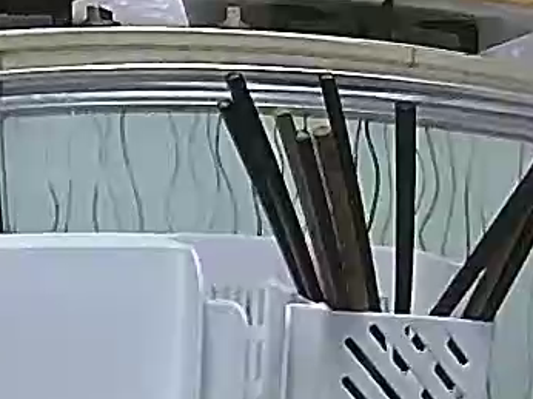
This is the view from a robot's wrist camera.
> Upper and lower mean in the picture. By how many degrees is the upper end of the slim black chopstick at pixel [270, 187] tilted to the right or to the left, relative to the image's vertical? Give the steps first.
Ends: upper [224, 75]; lower [311, 301]
Result: 21 degrees to the left.
